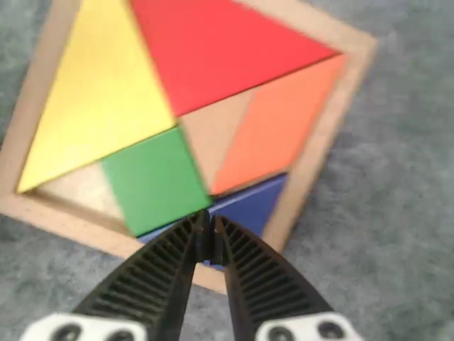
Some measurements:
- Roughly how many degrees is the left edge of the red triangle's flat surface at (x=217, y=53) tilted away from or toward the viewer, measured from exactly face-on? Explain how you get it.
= Normal (right, down, forward): (0.05, 0.18, -0.98)
Result: Toward by 1°.
